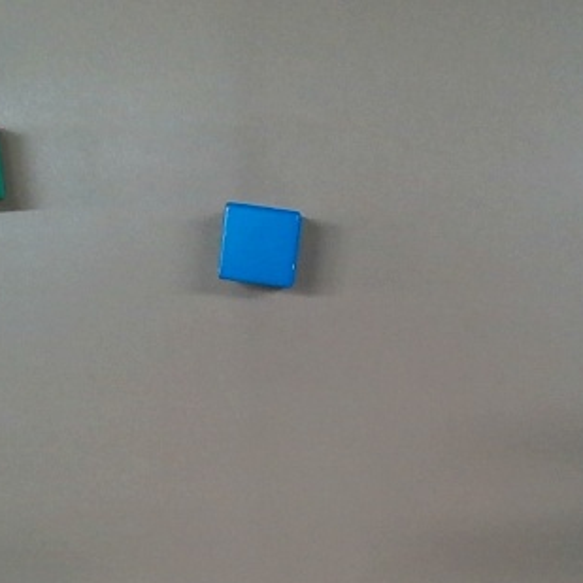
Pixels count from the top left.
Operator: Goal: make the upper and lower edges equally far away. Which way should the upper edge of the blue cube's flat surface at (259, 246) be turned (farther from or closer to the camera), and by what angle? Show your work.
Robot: Normal (right, down, forward): x=-0.05, y=0.08, z=-1.00
Result: turn it farther from the camera by 1 deg
